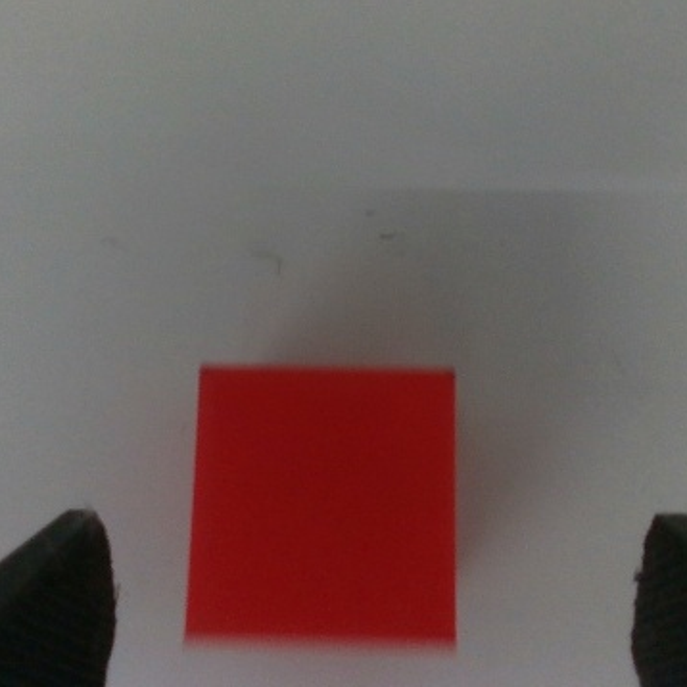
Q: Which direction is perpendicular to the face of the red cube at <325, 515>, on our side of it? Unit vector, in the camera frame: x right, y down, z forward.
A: x=0.01, y=-0.21, z=-0.98
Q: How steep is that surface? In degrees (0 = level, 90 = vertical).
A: 1 degree.
